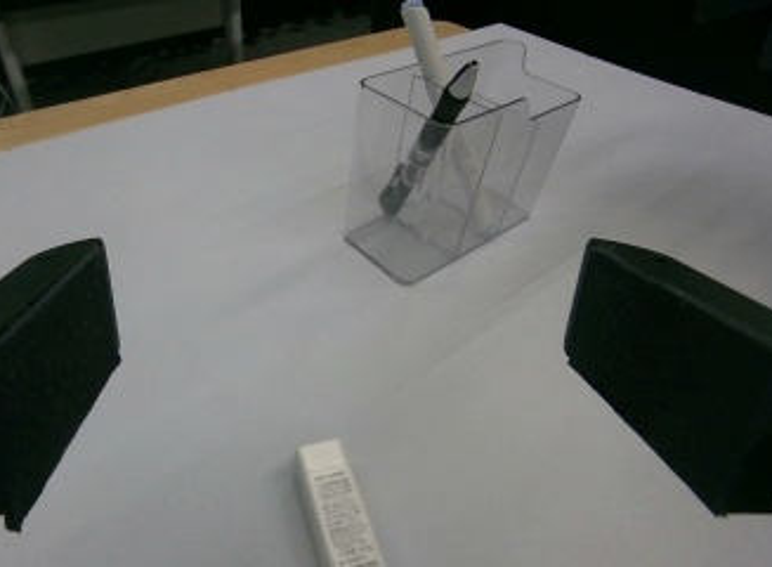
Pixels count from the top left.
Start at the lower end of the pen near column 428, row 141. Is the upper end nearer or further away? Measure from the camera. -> Nearer
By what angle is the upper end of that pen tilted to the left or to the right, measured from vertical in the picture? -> 31° right
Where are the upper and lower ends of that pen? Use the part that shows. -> column 476, row 62 and column 385, row 213
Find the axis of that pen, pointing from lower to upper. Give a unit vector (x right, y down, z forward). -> [0.36, -0.49, -0.79]
